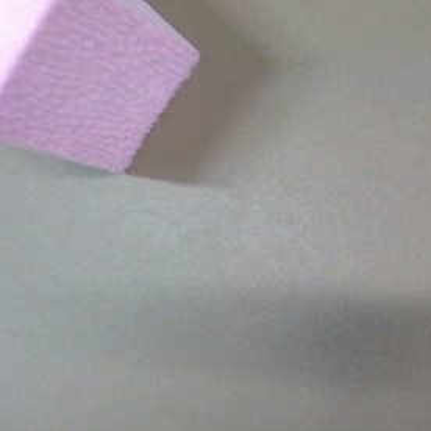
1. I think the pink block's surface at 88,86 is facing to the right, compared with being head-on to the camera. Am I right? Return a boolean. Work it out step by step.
Normal (right, down, forward): x=0.62, y=0.62, z=-0.48
Result: true
